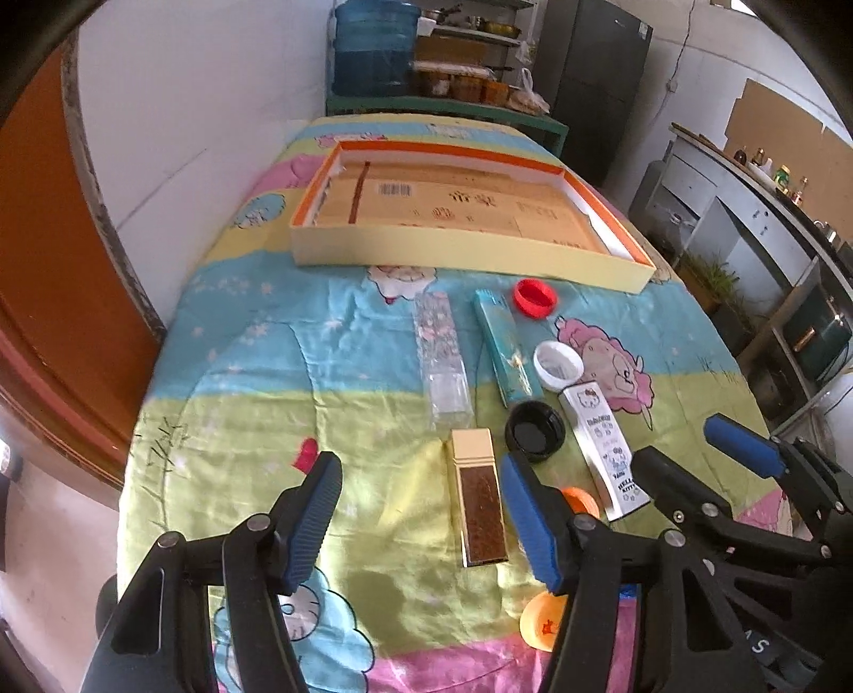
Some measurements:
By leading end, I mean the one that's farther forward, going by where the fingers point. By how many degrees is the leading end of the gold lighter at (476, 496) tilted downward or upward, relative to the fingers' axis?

Up by 41°

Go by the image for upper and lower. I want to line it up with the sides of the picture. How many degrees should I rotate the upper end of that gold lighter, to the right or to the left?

Turn it right by 8°

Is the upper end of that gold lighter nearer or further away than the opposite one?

Further away

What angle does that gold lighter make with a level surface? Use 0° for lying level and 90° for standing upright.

0°

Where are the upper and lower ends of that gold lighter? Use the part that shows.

(466, 427) and (484, 564)

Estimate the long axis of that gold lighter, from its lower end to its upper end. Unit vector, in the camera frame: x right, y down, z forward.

x=-0.08, y=-0.78, z=0.62

